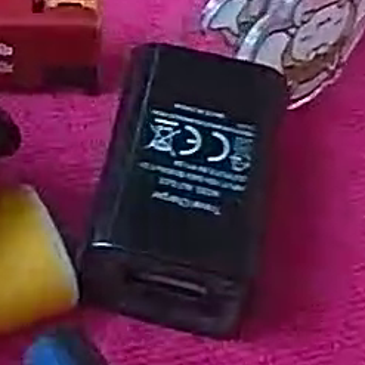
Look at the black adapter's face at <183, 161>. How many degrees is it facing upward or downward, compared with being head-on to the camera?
34° up.
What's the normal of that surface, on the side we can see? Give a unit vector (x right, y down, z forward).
[0.17, -0.54, -0.83]
